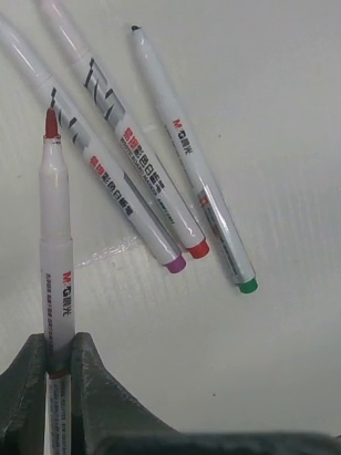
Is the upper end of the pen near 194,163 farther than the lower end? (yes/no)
no
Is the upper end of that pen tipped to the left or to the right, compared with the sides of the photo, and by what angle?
left by 24°
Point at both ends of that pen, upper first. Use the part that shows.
132,27 and 252,292
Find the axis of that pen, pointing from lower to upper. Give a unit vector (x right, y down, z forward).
x=-0.42, y=-0.84, z=-0.34
